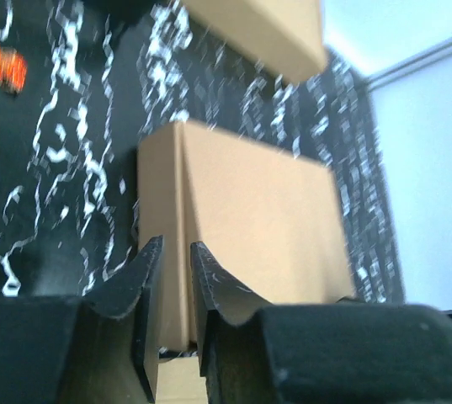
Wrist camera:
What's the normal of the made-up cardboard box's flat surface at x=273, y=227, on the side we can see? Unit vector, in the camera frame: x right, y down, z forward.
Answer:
x=0.72, y=-0.22, z=-0.66
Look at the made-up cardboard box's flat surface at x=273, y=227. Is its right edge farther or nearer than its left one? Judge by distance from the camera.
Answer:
Farther.
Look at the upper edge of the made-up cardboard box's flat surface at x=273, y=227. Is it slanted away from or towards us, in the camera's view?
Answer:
Away.
